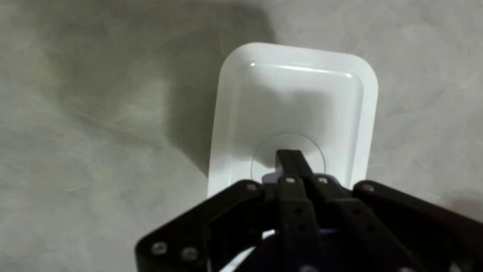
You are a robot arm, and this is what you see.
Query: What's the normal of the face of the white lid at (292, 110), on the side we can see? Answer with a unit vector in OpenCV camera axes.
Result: x=0.04, y=0.18, z=-0.98
